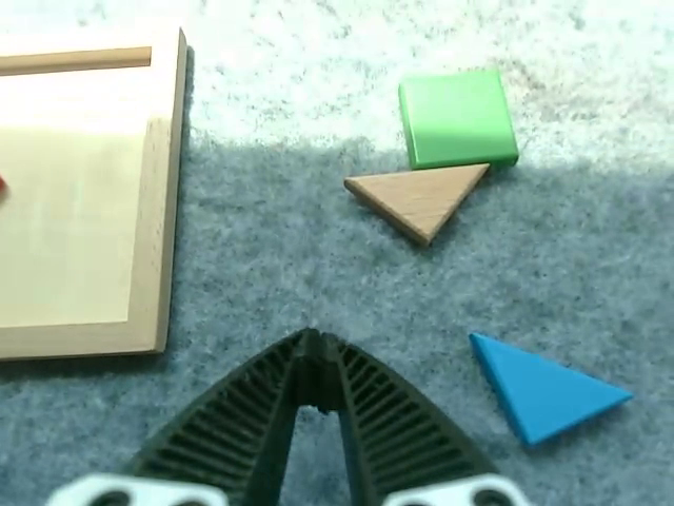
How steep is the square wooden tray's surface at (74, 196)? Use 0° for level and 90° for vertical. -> 1 degree
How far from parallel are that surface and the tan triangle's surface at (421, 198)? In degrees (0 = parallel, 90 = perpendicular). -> 1 degree
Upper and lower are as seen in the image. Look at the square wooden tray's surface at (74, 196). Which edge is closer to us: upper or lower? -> the lower edge
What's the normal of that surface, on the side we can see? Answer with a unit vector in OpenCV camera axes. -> (-0.06, -0.29, -0.95)
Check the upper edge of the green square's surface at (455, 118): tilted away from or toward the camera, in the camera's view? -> away from the camera
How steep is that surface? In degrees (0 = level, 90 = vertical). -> 1 degree
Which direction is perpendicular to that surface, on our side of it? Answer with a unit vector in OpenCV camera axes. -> (-0.06, -0.29, -0.95)
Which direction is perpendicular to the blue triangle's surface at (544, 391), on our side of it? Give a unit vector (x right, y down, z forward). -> (-0.05, -0.31, -0.95)
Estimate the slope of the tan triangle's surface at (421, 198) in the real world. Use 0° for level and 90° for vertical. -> 1 degree
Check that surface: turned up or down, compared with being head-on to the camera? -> up
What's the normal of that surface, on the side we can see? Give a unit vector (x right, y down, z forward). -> (-0.04, -0.30, -0.95)
